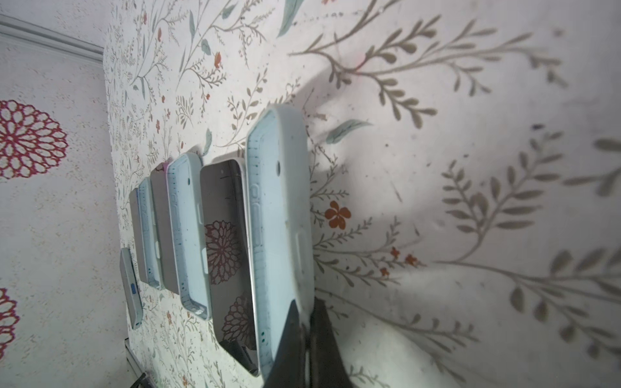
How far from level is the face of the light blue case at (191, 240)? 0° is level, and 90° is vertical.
2°

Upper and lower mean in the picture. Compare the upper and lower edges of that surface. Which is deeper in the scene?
lower

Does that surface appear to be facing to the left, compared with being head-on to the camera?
yes

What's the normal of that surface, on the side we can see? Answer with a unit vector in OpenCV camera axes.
x=-0.64, y=0.10, z=-0.76

